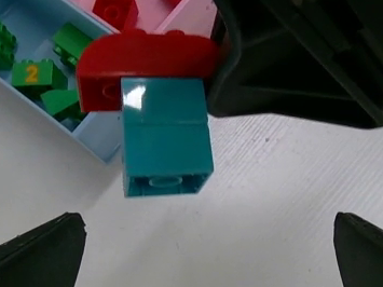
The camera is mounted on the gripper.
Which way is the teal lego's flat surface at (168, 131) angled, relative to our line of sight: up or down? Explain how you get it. Normal (right, down, forward): [0.12, -0.38, -0.92]
Result: up
